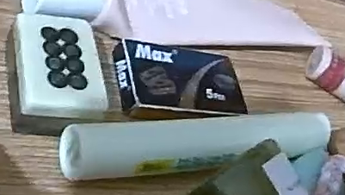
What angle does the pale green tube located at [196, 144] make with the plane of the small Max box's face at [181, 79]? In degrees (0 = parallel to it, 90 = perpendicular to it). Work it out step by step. Ends: right [331, 122]; left [59, 158]
Axis, left to right (right, down, forward): x=0.81, y=-0.04, z=0.59
Other normal: x=0.49, y=-0.55, z=-0.67
Result: 1°
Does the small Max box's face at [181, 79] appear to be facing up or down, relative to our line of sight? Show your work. Normal (right, down, forward): x=0.49, y=-0.55, z=-0.67
Result: Up
